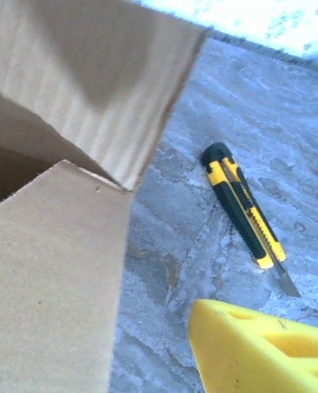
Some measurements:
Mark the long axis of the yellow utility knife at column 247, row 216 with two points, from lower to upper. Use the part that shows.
column 292, row 297 and column 208, row 146
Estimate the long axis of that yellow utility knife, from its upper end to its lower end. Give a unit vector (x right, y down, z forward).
[0.43, 0.90, -0.08]
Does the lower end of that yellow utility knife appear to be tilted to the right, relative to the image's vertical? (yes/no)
yes
